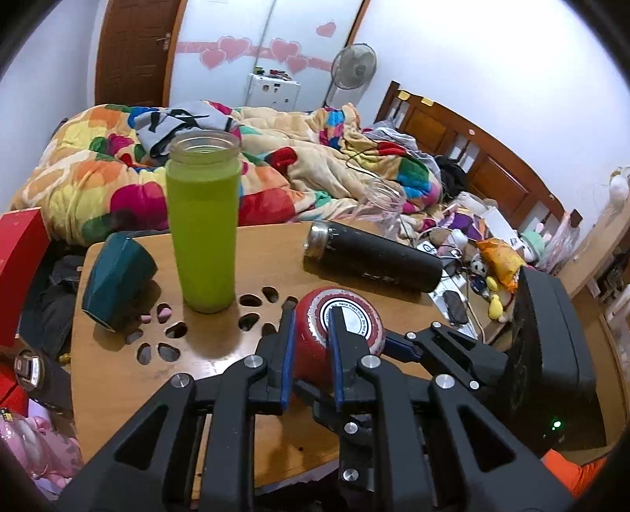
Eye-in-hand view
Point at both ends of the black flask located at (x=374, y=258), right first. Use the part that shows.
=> (x=440, y=279) and (x=306, y=238)
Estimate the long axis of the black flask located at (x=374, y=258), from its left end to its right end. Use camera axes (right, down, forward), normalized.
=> x=0.95, y=0.28, z=0.13
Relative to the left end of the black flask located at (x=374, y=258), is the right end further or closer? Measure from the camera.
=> further
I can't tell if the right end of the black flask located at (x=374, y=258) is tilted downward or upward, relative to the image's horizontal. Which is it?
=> downward
